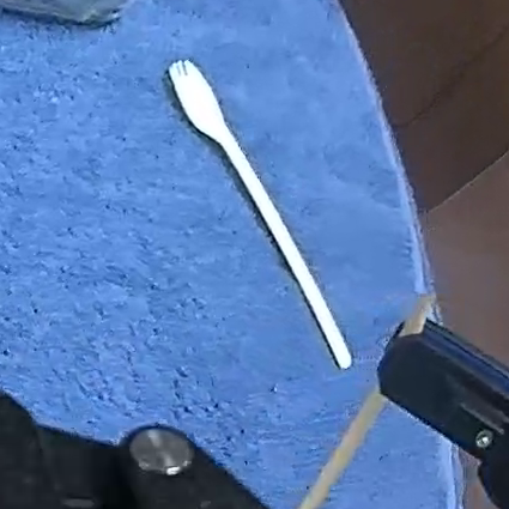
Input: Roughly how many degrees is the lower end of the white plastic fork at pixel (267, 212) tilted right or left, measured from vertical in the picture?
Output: Right by 30 deg
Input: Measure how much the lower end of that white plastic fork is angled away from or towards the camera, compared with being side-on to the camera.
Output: Away from the camera by 4 deg
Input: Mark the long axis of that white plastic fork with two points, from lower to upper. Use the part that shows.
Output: (349, 366) and (173, 62)
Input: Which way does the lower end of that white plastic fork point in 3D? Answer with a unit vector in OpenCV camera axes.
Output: (0.52, 0.84, 0.10)
